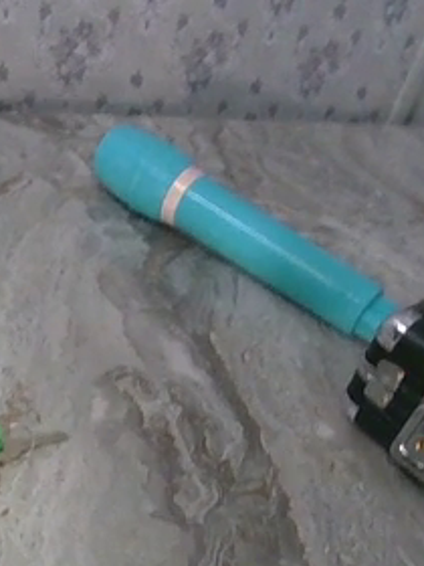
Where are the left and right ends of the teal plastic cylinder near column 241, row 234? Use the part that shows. column 99, row 144 and column 383, row 325
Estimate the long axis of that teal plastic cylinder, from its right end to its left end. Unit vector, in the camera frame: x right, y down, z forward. (-0.79, -0.53, 0.32)
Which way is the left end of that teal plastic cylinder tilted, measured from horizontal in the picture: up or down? up
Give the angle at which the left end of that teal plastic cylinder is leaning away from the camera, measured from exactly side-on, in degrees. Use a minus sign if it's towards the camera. 20
